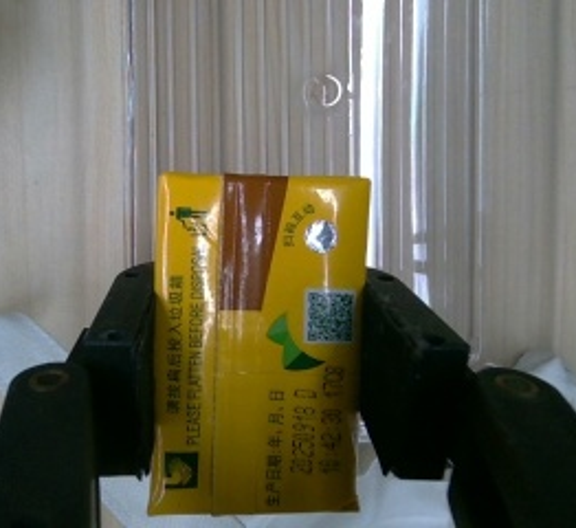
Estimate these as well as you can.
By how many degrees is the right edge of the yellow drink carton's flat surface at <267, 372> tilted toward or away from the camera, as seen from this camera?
10° away.
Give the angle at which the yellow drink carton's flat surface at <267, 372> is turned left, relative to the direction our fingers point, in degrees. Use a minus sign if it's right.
-3
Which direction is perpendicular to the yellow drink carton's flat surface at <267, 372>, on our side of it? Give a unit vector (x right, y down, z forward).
x=0.22, y=0.00, z=-0.98
